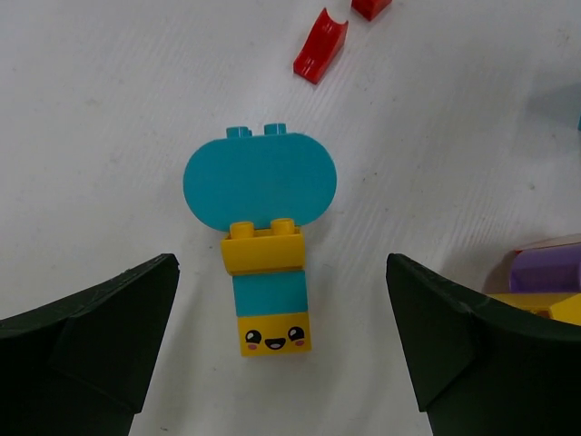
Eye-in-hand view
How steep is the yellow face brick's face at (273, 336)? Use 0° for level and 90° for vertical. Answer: 20°
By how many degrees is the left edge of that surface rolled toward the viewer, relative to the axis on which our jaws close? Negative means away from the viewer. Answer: 1
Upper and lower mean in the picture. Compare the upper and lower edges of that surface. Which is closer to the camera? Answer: upper
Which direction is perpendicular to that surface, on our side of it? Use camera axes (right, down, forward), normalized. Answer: (0.02, 0.22, -0.97)
